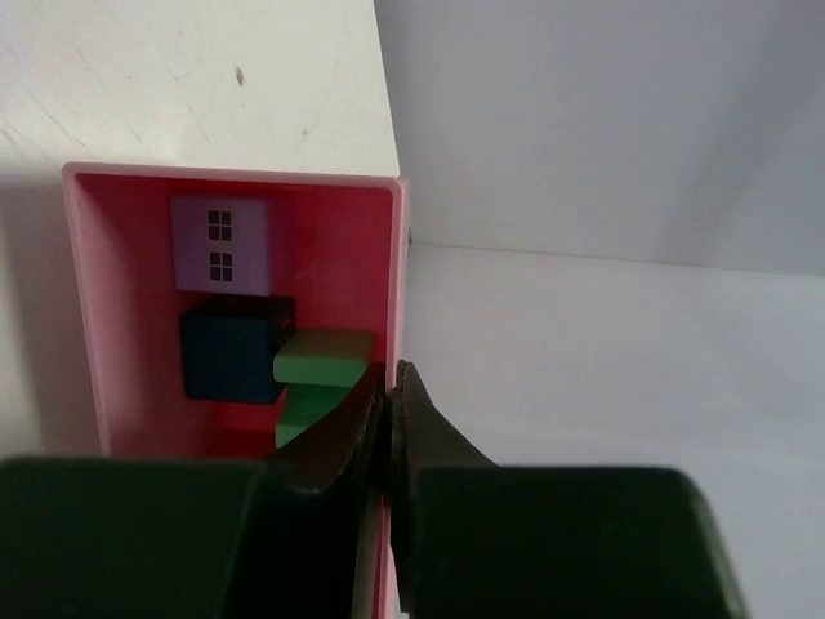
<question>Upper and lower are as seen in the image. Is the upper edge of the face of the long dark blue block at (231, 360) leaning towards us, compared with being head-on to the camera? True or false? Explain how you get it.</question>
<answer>Normal (right, down, forward): [0.03, 0.29, -0.96]
Result: True.</answer>
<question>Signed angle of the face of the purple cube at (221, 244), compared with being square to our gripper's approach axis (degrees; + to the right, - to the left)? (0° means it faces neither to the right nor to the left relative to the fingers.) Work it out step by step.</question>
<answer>Normal (right, down, forward): [0.01, 0.28, -0.96]
Fingers: [0.01, -0.77, 0.64]
Result: 1</answer>
